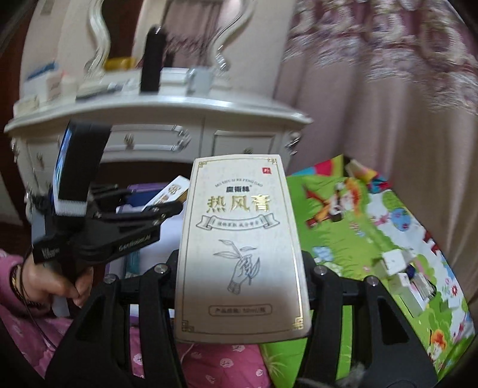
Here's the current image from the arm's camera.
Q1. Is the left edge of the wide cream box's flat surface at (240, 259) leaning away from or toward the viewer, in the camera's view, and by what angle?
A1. 2° away from the viewer

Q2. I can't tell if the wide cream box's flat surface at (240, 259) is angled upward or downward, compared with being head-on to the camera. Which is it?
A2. upward

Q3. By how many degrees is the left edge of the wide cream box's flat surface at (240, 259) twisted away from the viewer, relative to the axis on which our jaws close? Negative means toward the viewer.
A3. 2

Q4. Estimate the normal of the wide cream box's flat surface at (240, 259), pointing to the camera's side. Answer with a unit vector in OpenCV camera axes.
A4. x=-0.04, y=-0.55, z=-0.83

